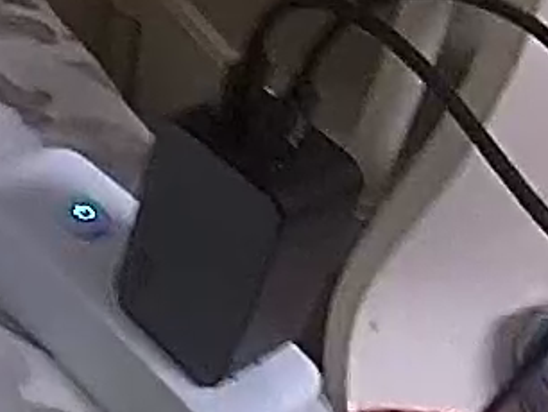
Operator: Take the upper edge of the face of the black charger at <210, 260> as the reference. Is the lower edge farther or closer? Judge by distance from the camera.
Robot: Farther.
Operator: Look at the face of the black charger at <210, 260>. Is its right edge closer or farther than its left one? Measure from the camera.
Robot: Closer.
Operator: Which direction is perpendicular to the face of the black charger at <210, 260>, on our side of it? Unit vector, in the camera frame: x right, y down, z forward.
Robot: (-0.58, 0.32, -0.75)
